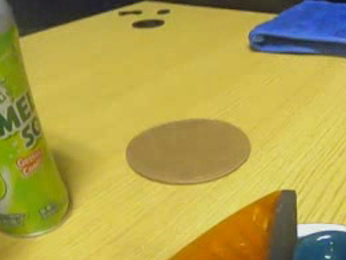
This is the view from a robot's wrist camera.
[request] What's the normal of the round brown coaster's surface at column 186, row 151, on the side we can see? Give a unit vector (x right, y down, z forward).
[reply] x=-0.11, y=-0.87, z=-0.49
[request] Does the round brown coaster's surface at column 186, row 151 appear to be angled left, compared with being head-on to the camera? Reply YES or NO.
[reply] YES
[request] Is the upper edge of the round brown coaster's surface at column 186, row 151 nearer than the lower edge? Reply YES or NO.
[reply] NO
